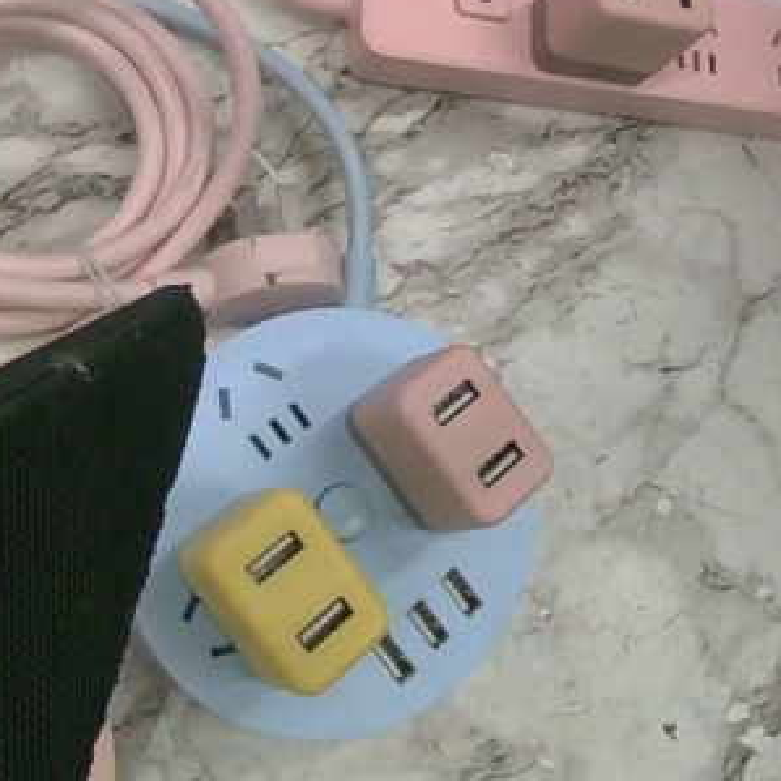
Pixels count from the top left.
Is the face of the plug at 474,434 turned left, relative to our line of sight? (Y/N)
N
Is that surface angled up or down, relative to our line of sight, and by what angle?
Up by 5 degrees.
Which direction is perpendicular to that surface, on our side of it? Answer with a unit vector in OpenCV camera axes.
[0.31, -0.11, -0.94]
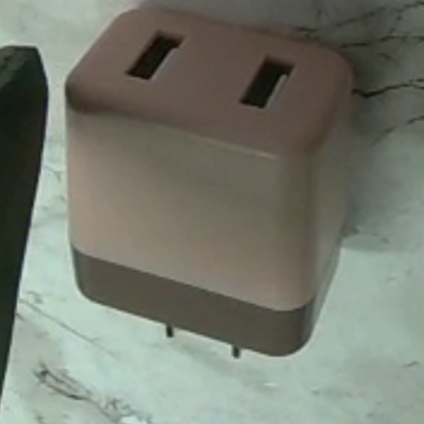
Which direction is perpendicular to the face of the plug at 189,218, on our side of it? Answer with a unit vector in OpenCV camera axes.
[-0.35, 0.64, -0.69]
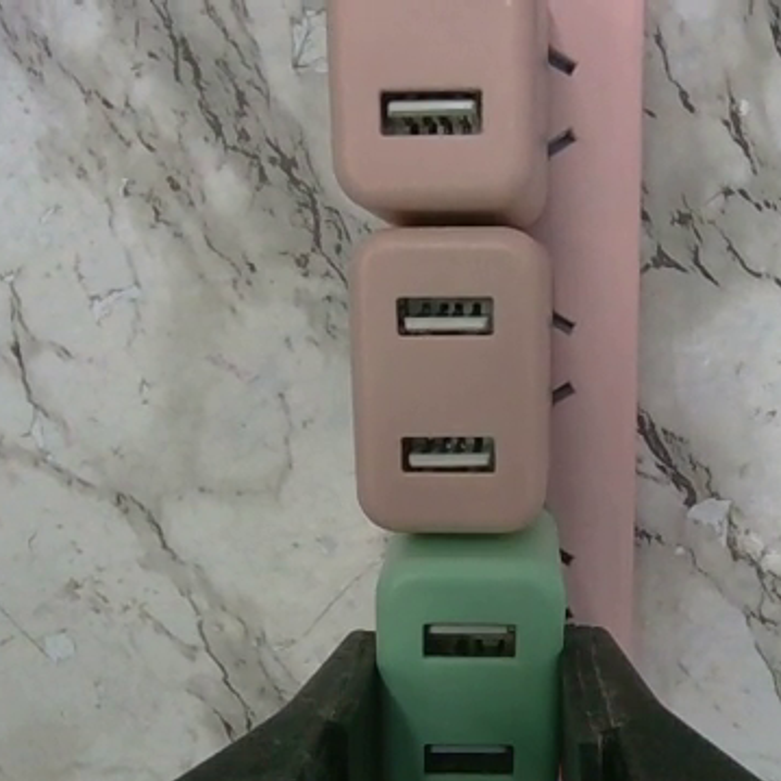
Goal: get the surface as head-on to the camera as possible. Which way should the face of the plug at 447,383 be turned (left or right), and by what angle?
Turn it right by 7 degrees.
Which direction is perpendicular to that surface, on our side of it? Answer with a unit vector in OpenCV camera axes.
[-0.18, 0.09, -0.98]
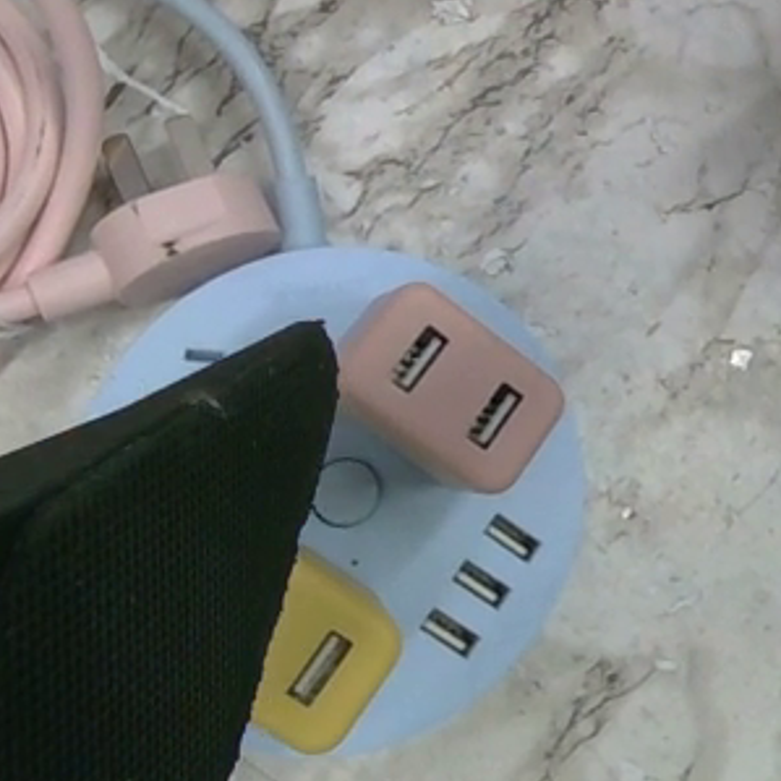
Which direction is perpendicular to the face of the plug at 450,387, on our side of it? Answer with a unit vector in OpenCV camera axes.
[0.15, -0.04, -0.99]
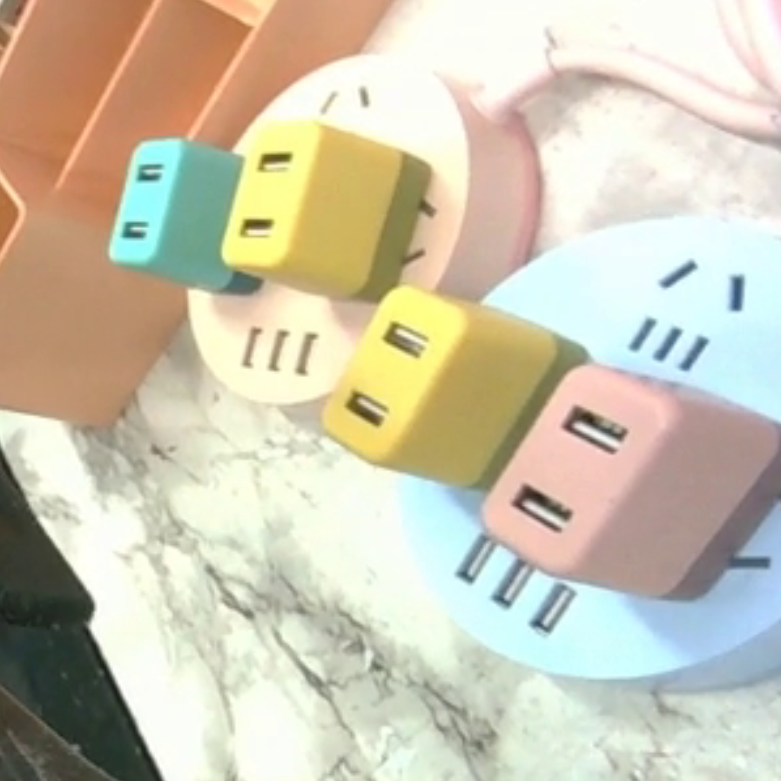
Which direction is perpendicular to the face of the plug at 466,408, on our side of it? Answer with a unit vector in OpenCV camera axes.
[0.60, 0.39, -0.69]
